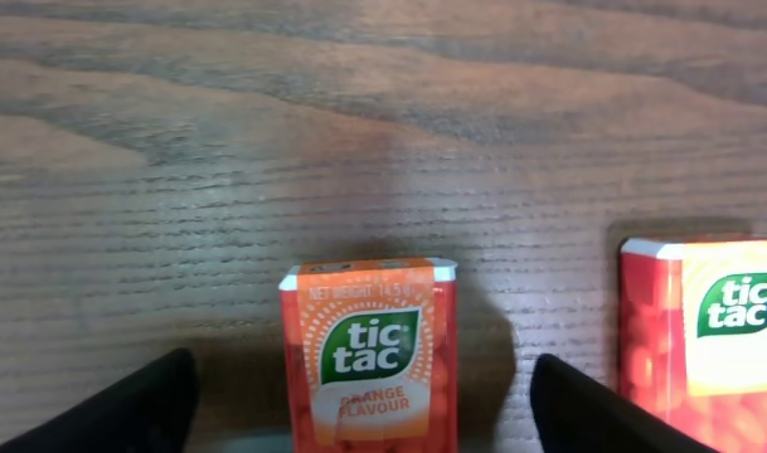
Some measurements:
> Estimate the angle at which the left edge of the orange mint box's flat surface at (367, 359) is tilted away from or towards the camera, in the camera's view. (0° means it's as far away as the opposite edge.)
Towards by 5°.
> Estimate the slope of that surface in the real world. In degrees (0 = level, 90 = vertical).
1°.
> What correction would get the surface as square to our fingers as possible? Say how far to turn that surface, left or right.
Turn it left by 8°.
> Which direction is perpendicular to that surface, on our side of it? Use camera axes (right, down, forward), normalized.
(0.12, 0.06, -0.99)
